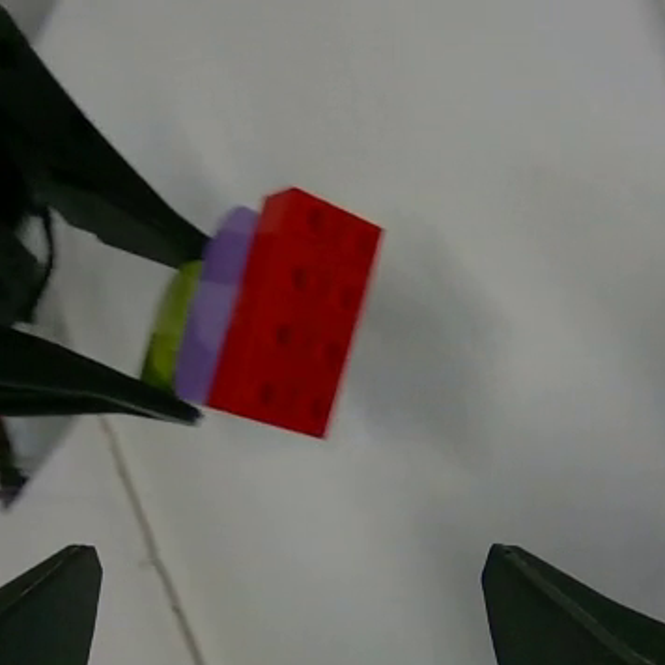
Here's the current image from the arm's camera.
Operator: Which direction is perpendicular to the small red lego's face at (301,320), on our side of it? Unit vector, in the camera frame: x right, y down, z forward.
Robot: [0.40, -0.01, -0.92]
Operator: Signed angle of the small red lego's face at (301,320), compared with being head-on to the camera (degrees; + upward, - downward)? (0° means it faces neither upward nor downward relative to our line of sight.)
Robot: 2
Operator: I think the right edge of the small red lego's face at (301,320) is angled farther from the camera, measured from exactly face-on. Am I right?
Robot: yes
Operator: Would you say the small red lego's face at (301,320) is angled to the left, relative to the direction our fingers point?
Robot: no
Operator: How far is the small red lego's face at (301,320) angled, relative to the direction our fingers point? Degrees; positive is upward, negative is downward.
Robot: 40
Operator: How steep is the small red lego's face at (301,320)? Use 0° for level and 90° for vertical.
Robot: 63 degrees
